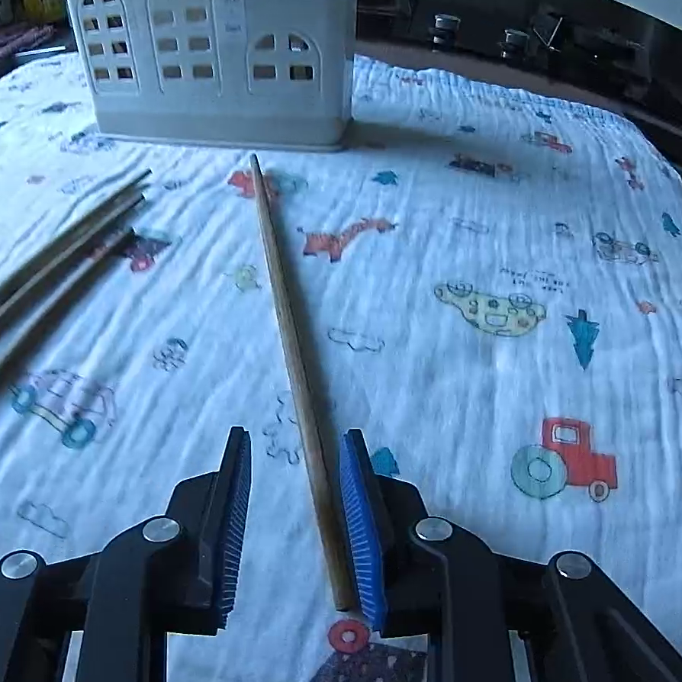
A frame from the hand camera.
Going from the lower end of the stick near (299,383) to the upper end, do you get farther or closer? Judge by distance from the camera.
Farther

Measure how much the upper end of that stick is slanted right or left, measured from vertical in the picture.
Left by 12°

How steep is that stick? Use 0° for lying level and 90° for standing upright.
2°

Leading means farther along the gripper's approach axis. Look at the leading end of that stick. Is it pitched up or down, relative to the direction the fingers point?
Up

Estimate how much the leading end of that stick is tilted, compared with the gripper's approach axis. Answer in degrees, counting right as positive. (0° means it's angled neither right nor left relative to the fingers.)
-11

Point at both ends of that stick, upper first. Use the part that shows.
(252,155) and (346,610)

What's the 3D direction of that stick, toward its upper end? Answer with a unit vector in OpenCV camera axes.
(-0.23, -0.78, 0.58)

